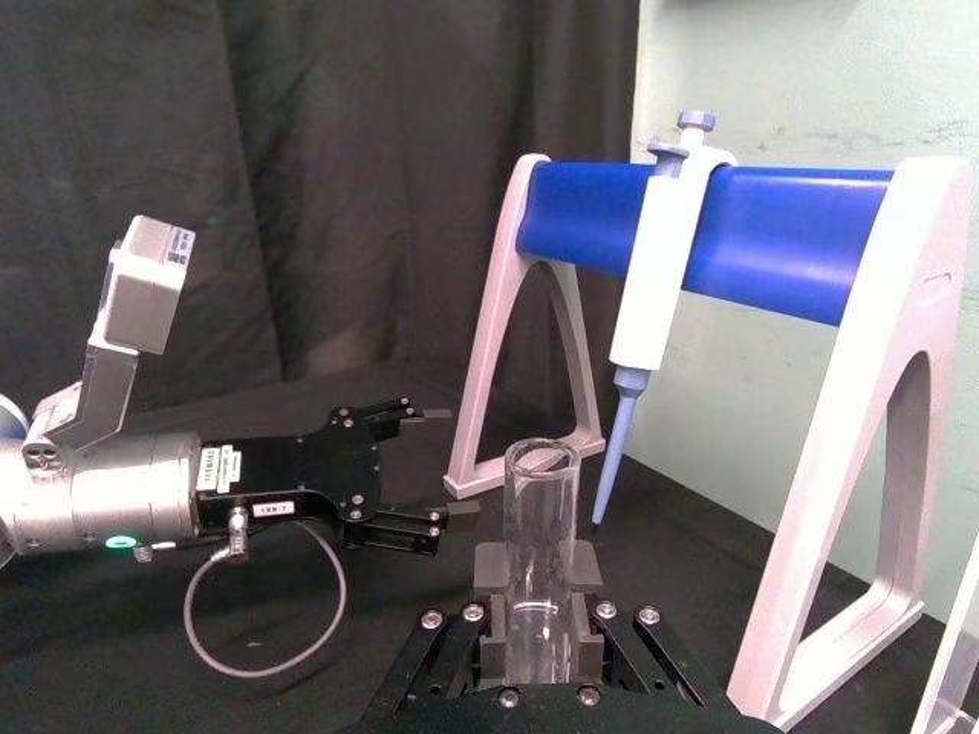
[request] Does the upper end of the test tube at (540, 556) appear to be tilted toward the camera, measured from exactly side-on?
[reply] Yep
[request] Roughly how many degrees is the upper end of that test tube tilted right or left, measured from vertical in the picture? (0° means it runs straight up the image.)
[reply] Right by 1 degree
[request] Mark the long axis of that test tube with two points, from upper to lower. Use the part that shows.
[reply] (542, 440) and (538, 685)
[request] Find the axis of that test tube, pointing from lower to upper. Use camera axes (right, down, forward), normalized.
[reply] [-0.01, -0.97, -0.25]
